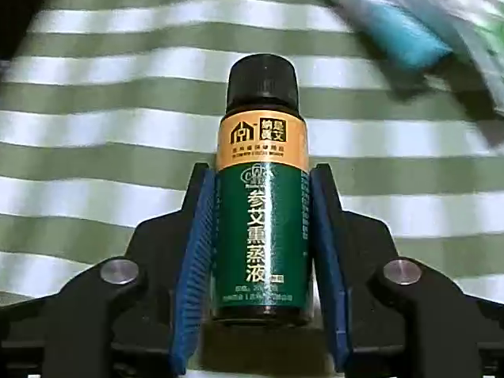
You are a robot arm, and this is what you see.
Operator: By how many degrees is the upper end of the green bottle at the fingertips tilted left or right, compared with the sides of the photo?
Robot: 0 deg
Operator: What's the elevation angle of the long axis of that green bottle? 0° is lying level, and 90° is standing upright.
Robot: 3 deg
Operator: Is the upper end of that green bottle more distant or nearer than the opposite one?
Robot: more distant
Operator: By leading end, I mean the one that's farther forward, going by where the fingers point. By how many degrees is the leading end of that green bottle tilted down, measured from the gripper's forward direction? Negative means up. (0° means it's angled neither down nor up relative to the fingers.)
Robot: -37
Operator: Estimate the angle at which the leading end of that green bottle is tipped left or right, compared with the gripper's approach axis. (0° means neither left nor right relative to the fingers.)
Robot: 0 deg
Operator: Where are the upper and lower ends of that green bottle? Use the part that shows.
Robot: 264,54 and 264,324
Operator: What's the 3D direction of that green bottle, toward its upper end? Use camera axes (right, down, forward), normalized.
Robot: x=0.01, y=-0.92, z=0.39
